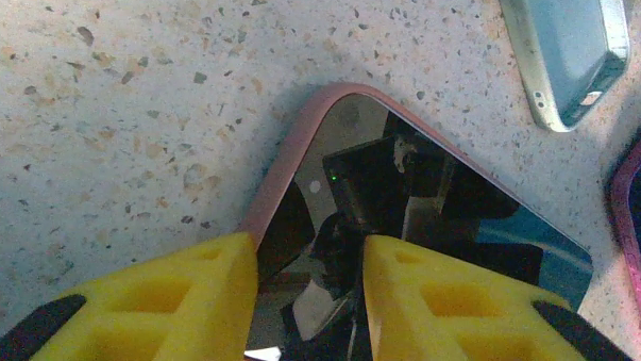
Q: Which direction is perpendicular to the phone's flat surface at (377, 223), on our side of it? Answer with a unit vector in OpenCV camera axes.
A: x=0.54, y=0.18, z=-0.82
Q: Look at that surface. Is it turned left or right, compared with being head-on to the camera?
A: right
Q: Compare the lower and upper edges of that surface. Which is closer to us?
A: the upper edge
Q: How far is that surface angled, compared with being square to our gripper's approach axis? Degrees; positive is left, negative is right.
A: -34
